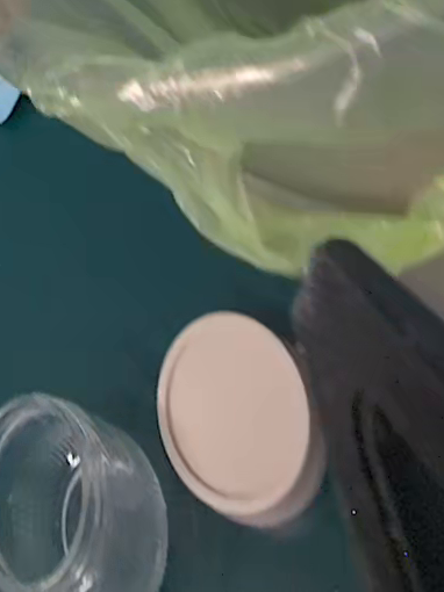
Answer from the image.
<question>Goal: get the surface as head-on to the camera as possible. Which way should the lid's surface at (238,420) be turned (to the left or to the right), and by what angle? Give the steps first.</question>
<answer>Normal (right, down, forward): (-0.42, -0.28, -0.86)
Result: turn it right by 25 degrees</answer>
